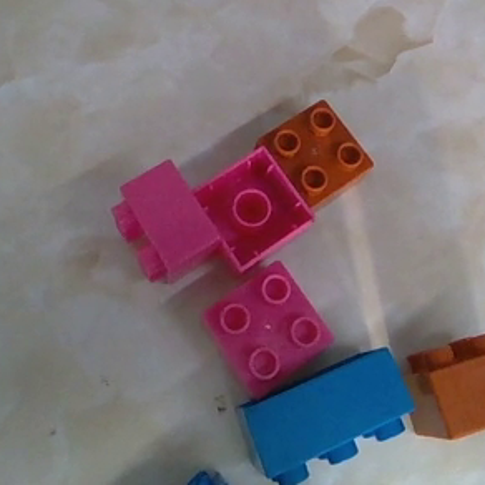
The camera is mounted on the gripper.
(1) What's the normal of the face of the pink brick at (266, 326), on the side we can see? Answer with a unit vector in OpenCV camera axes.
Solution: [0.10, -0.18, -0.98]
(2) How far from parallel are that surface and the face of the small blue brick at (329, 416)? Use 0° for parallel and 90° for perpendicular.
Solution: 2°.
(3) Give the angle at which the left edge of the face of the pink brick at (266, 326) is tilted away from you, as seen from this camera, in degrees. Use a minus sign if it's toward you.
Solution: -8
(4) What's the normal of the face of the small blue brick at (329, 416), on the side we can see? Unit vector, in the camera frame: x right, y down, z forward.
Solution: [0.09, -0.21, -0.97]
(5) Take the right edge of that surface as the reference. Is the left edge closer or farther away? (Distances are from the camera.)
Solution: Closer.
